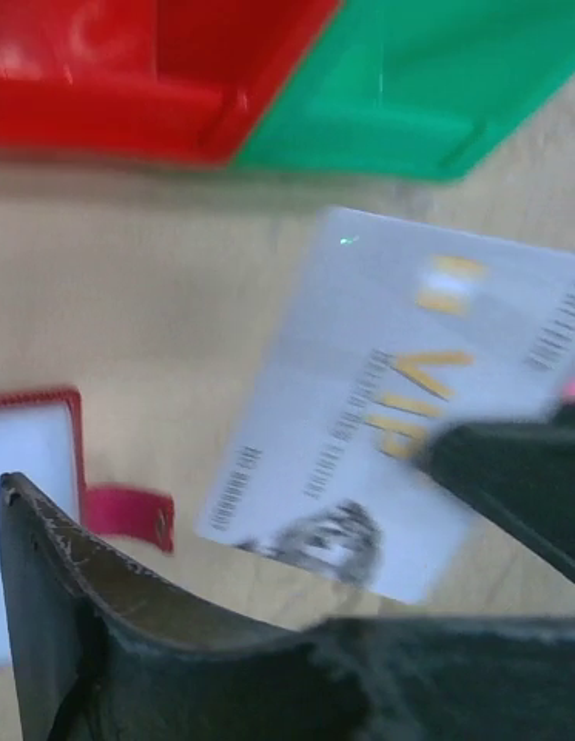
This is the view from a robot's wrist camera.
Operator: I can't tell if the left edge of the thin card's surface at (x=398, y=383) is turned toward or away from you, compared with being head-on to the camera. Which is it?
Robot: toward
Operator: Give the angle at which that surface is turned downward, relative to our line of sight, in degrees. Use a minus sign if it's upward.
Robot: 23
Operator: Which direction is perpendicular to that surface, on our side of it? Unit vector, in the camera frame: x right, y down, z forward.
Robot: [0.10, 0.37, -0.92]
